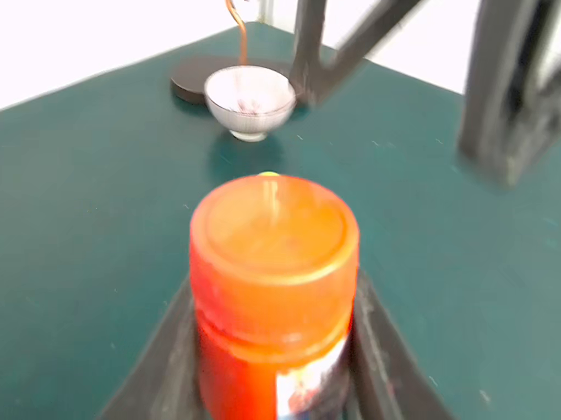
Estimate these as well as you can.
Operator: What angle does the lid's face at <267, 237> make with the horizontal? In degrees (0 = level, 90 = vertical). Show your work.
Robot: Normal (right, down, forward): x=0.04, y=-0.75, z=-0.66
Up: x=0.08, y=-0.69, z=-0.72
Result: 6°
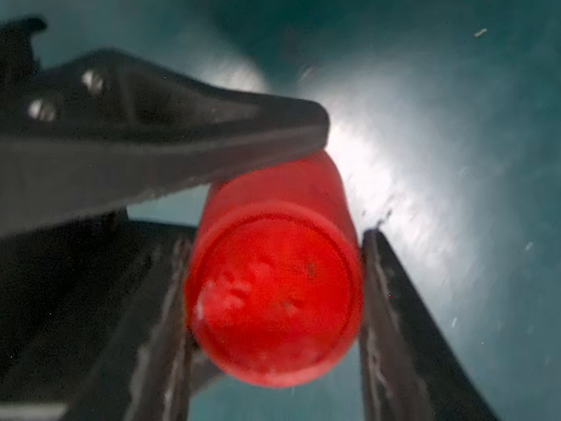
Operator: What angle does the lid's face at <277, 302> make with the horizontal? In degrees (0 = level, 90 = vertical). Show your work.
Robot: Normal (right, down, forward): x=-0.04, y=0.31, z=-0.95
Up: x=-0.38, y=0.49, z=-0.78
Result: 25°
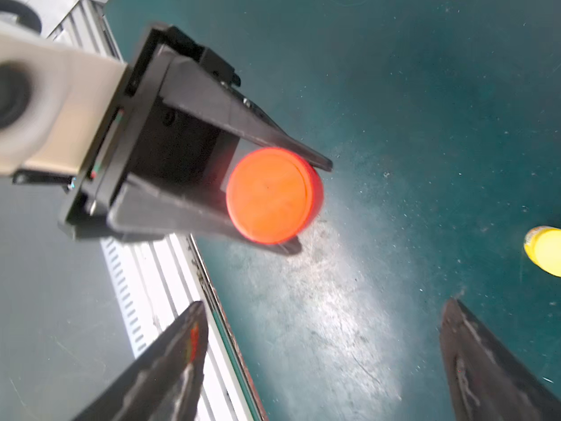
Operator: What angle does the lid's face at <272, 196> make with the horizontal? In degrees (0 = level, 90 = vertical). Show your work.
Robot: Normal (right, down, forward): x=-0.19, y=-0.06, z=-0.98
Up: x=-0.46, y=0.02, z=-0.89
Result: 17°
